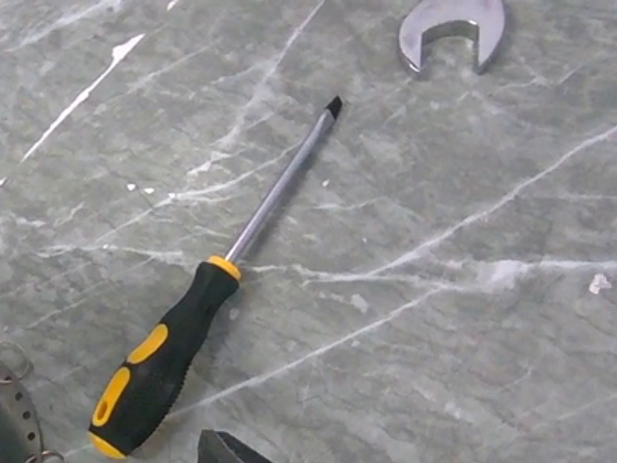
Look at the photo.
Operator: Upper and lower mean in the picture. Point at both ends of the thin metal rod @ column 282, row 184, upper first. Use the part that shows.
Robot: column 339, row 99 and column 231, row 262
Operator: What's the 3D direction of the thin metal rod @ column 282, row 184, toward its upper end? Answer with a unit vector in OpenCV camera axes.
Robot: [0.48, -0.78, 0.40]
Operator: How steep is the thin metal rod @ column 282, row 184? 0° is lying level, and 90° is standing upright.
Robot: 3 degrees
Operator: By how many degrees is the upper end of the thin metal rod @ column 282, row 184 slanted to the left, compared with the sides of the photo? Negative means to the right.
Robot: -34
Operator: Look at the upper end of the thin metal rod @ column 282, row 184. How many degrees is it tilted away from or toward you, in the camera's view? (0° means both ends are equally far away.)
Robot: away by 26 degrees
